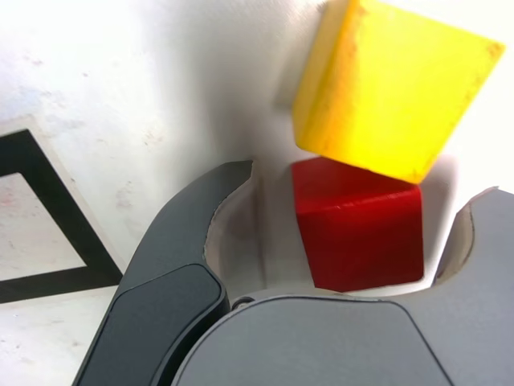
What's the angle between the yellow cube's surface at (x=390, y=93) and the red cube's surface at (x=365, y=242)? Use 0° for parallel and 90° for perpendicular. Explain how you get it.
Normal (right, down, forward): [-0.08, 0.48, -0.87]
Other normal: [-0.09, 0.47, -0.88]
Result: 0 degrees
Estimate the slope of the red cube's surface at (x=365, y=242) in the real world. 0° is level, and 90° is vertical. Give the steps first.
Normal (right, down, forward): [-0.09, 0.47, -0.88]
Up: [-0.06, 0.51, -0.86]
Result: 3 degrees
